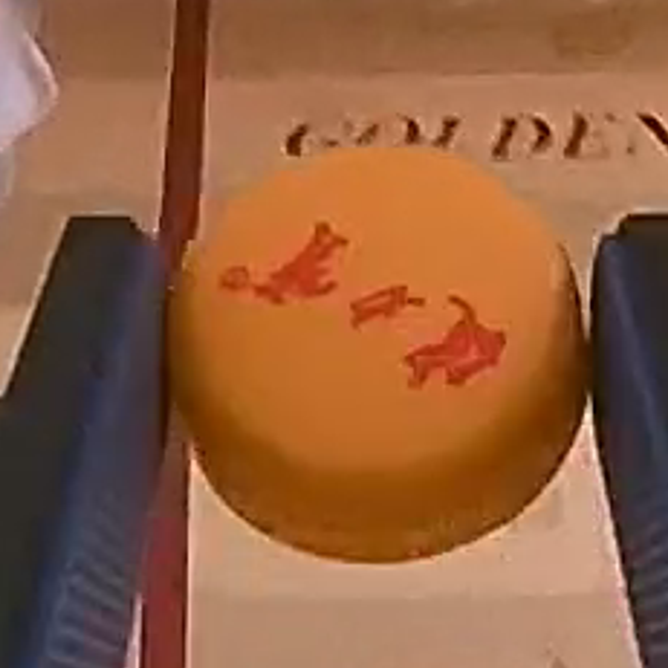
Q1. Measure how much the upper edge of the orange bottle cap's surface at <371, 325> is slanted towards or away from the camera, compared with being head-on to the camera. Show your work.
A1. Normal (right, down, forward): [-0.09, -0.49, -0.87]
Result: 30 degrees away

